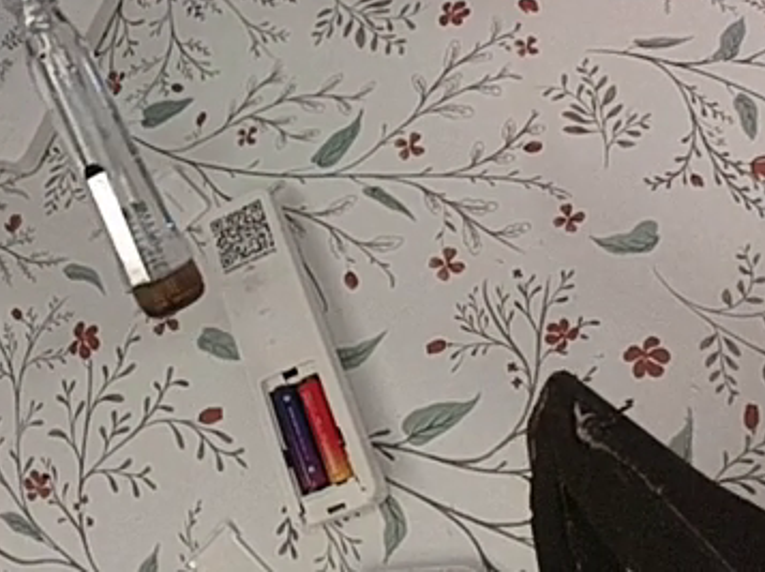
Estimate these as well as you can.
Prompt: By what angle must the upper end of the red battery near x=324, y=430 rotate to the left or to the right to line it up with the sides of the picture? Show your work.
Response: Ends: upper x=305, y=378; lower x=344, y=482
Result: turn it to the right by 20°

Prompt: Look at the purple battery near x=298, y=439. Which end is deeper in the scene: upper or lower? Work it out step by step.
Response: Ends: upper x=280, y=386; lower x=316, y=491
Axis, lower to upper (right, down, forward): x=-0.37, y=-0.83, z=0.41
Result: the upper end

